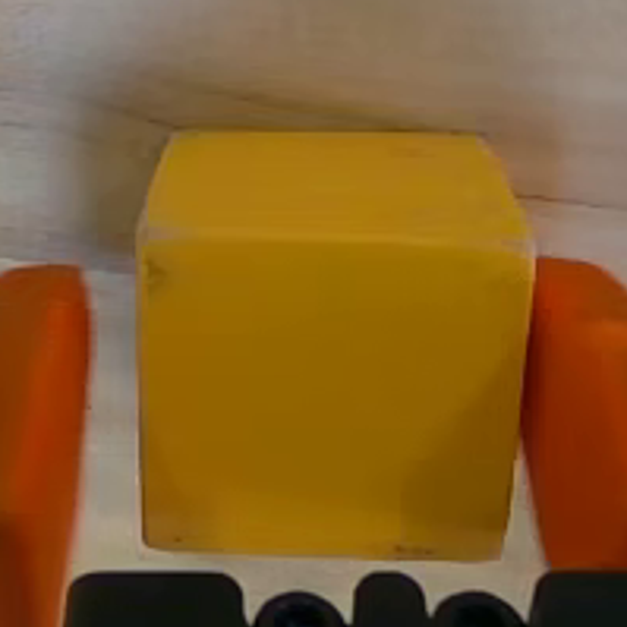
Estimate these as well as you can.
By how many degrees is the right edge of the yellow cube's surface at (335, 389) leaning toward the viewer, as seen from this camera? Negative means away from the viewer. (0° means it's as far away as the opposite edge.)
-2

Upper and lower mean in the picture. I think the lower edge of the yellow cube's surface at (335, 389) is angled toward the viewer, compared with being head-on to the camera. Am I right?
Nope

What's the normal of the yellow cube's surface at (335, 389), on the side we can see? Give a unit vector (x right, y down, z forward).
[0.02, 0.41, -0.91]

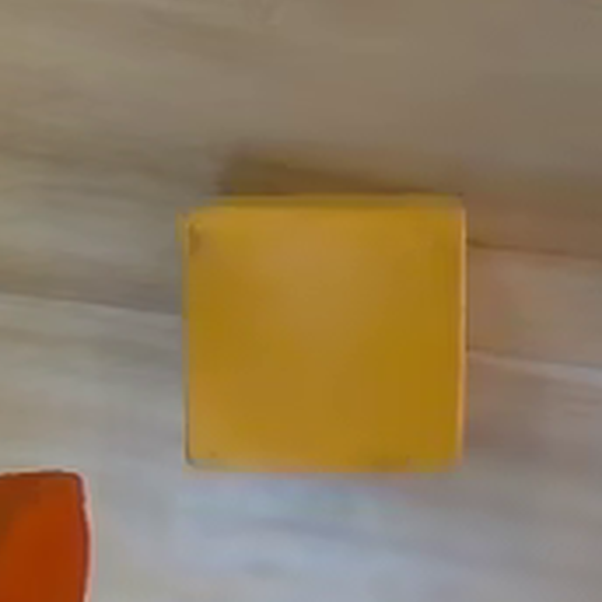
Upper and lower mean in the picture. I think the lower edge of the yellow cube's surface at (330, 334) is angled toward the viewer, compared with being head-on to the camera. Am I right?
Nope

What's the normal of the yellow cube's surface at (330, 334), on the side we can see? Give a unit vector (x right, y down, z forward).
[-0.08, 0.15, -0.99]

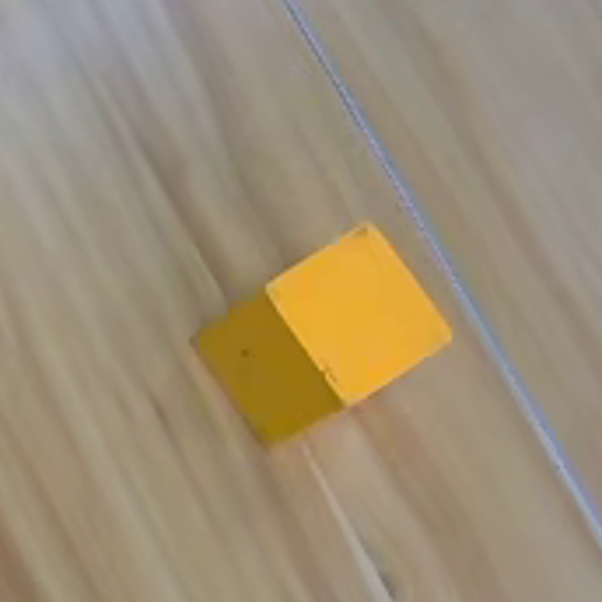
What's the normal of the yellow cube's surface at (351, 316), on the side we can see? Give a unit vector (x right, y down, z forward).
[0.48, -0.35, -0.80]

